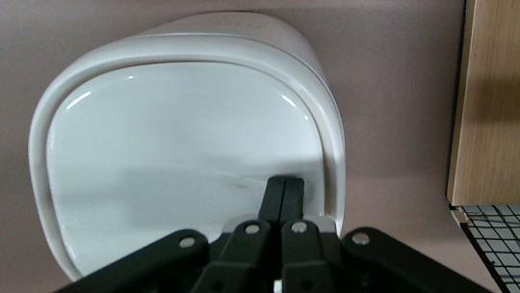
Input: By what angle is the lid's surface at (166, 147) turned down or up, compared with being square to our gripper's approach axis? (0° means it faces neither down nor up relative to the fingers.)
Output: 6° down.
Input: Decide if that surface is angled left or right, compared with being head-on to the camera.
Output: Left.
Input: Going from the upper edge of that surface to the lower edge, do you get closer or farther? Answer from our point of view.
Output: Farther.
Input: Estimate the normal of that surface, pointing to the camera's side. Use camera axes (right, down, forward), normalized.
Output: [-0.10, 0.43, -0.90]
